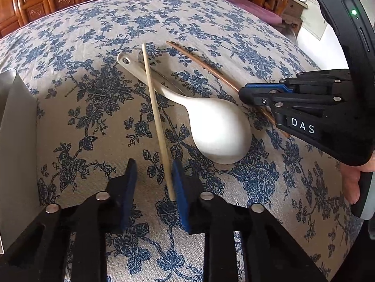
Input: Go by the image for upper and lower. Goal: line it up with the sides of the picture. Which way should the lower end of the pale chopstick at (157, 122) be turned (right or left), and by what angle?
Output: Turn it left by 11°
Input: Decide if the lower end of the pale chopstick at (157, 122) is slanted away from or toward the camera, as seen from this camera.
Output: Toward the camera
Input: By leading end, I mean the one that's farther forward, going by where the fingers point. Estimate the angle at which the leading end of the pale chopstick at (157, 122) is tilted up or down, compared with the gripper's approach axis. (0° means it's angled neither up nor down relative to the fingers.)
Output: Up by 44°
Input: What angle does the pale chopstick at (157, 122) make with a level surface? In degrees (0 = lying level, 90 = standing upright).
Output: 4°
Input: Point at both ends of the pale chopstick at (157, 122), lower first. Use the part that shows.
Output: (172, 200) and (142, 43)
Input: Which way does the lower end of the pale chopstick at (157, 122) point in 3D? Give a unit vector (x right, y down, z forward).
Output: [0.24, 0.90, -0.37]
